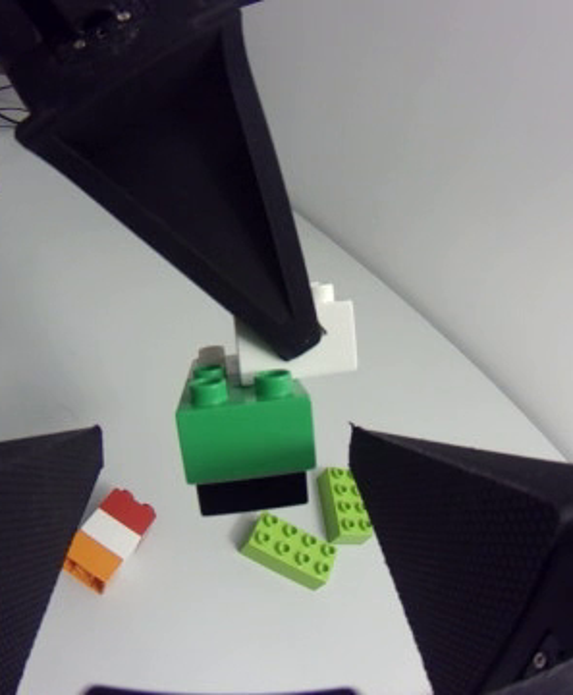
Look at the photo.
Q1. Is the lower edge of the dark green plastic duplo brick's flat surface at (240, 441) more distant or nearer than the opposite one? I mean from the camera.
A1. more distant

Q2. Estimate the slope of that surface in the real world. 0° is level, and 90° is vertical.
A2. 59°

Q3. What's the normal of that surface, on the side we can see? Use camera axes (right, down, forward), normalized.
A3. x=0.07, y=0.12, z=-0.99

